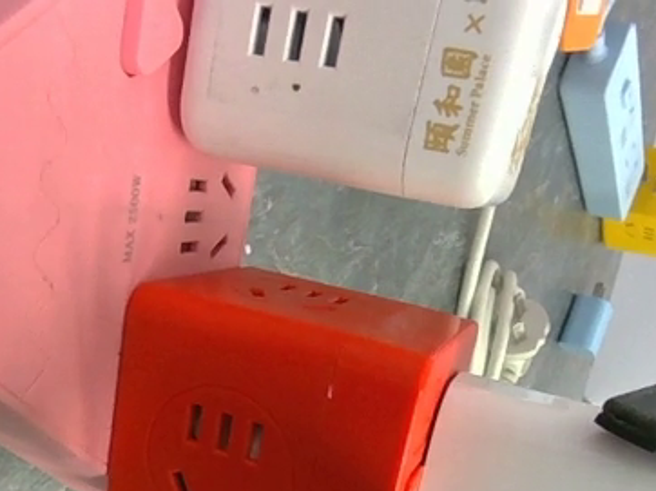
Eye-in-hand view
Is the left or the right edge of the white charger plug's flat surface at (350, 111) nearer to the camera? right
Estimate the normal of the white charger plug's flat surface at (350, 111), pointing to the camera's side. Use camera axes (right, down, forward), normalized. x=-0.32, y=0.26, z=-0.91
